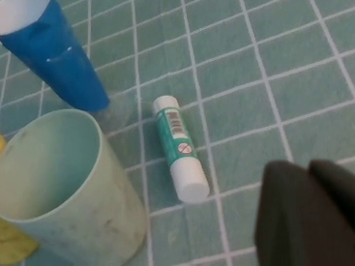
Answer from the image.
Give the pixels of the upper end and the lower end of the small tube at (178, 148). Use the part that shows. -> (160, 96) and (196, 203)
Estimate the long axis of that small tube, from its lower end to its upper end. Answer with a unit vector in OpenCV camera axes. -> [-0.23, -0.71, 0.66]
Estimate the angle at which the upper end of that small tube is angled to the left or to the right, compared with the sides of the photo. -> 19 deg to the left
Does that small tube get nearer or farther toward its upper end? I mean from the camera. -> farther
